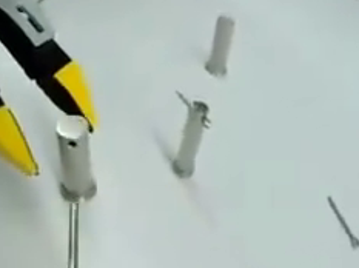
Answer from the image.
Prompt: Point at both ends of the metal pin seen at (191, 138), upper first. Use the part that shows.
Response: (202, 99) and (180, 176)

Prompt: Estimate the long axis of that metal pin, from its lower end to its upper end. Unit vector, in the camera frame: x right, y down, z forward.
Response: [0.18, -0.72, -0.67]

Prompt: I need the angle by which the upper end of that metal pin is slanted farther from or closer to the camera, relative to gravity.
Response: 1 deg farther from the camera

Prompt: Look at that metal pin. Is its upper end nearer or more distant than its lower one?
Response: nearer

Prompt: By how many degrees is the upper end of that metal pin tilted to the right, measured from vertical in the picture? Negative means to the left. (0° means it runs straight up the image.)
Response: 16

